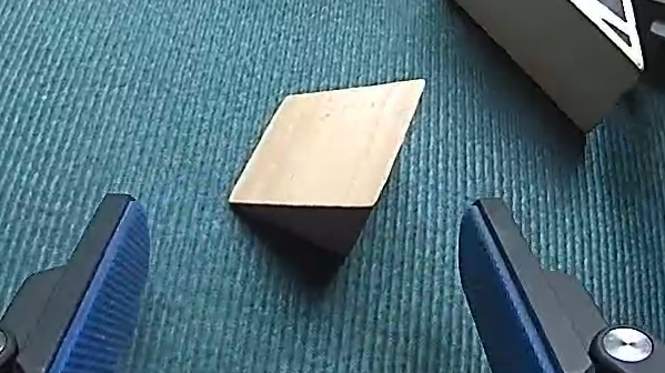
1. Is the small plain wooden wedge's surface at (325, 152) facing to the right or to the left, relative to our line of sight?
To the left
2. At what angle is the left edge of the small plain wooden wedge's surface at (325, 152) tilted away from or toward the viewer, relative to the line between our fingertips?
Away from the viewer by 22°
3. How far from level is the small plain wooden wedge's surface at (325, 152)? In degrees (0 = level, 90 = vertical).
31°
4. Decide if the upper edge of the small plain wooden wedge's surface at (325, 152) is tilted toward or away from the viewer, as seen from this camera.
Away from the viewer
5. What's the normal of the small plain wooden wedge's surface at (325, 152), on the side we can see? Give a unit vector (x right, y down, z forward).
x=-0.33, y=-0.55, z=-0.76
